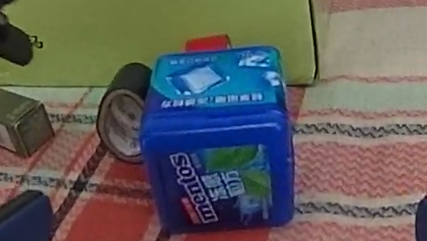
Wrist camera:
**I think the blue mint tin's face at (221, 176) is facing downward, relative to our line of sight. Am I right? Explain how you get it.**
Normal (right, down, forward): [-0.03, 0.59, -0.81]
Result: yes

